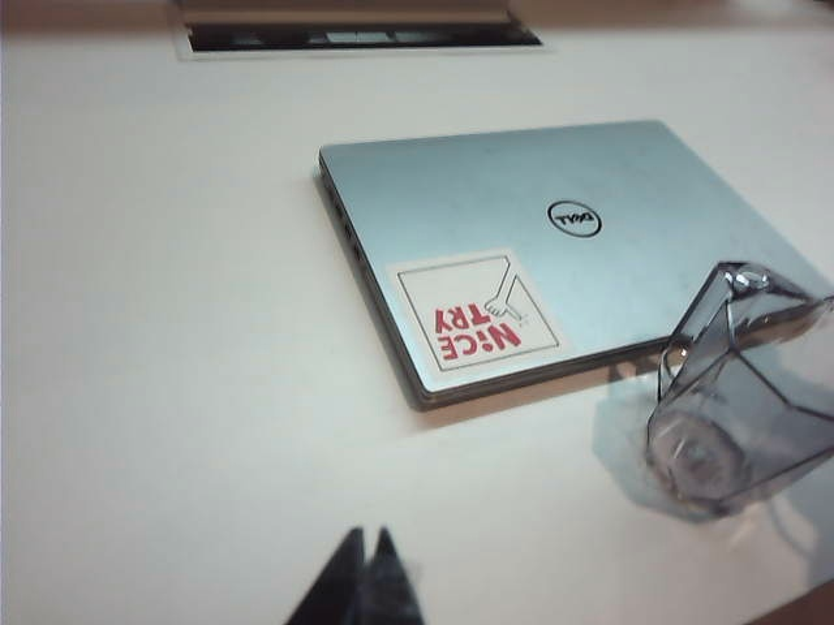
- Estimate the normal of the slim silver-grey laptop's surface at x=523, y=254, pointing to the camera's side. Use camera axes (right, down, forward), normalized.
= (0.15, -0.65, -0.74)
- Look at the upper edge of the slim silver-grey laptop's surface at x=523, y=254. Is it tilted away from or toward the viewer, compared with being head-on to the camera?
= away
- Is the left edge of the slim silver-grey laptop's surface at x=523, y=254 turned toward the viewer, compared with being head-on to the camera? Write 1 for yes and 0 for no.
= 1
